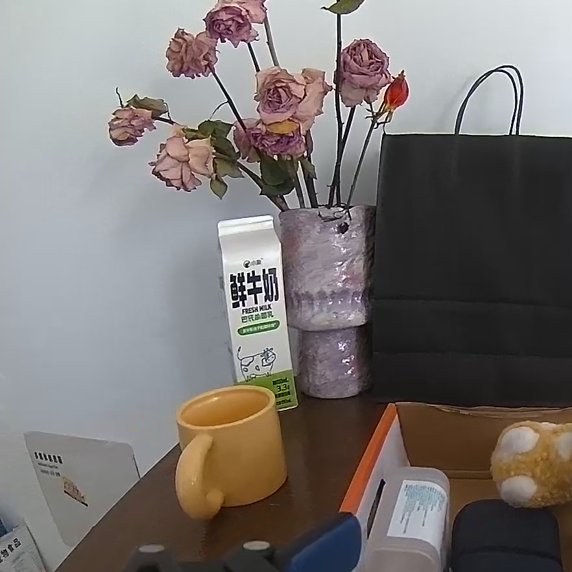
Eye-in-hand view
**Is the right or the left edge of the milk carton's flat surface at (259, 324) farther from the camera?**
the right edge

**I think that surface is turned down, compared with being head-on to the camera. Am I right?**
yes

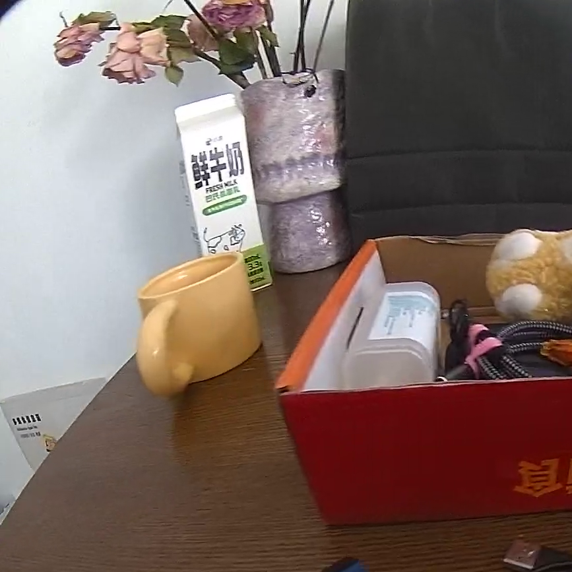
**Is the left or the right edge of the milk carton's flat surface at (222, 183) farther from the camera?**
the right edge

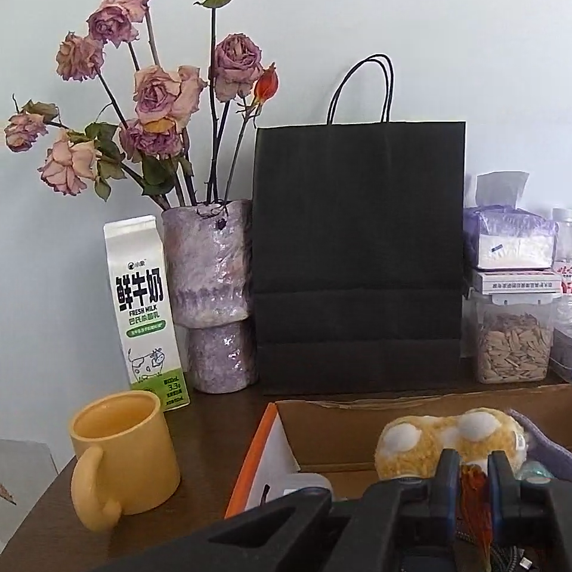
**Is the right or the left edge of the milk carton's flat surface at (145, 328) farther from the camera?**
the right edge

